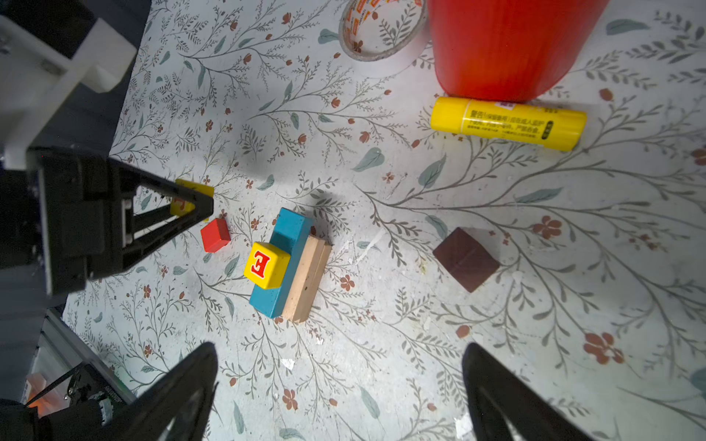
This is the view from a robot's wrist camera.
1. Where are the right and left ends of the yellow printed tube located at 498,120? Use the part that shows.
582,132 and 432,111
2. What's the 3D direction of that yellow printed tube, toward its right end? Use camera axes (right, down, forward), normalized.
[0.86, 0.31, -0.40]
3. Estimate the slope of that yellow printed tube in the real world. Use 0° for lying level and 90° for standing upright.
1 degree
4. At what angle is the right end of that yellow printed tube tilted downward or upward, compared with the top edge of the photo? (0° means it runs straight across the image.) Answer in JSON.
{"direction": "down", "degrees": 8}
